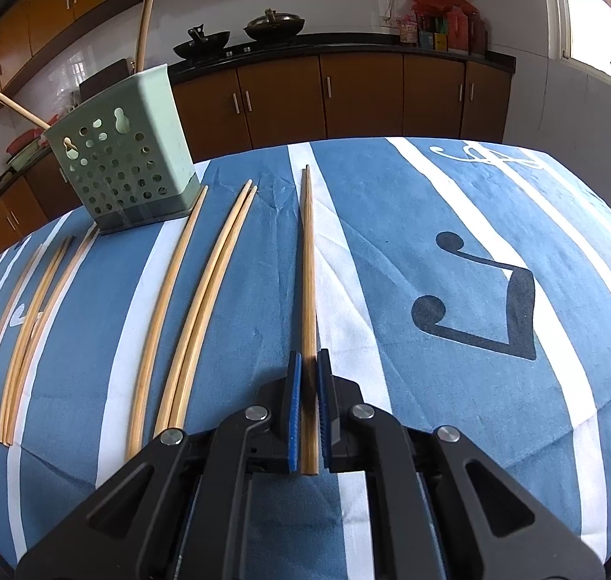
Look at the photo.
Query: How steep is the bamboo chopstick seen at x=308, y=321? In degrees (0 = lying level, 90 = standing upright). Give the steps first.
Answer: Ends: lower x=309, y=475; upper x=308, y=165
Axis, upper to lower (right, down, forward): [0.00, 0.76, -0.65]
Up: [-0.10, -0.64, -0.76]
Result: 0 degrees
